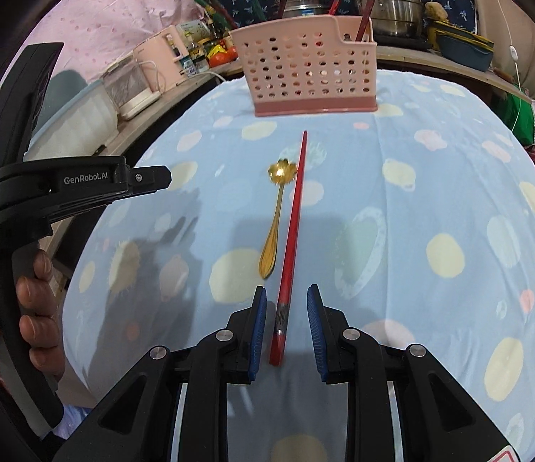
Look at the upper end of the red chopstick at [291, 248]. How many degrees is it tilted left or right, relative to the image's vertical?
7 degrees right

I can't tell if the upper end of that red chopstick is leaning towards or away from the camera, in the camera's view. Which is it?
away from the camera

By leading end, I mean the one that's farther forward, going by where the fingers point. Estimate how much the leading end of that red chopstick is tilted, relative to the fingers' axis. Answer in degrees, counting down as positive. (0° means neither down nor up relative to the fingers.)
-43

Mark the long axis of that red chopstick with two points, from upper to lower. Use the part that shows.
[305, 130] and [275, 366]

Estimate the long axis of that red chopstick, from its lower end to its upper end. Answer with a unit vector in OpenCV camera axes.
[0.17, -0.82, 0.54]

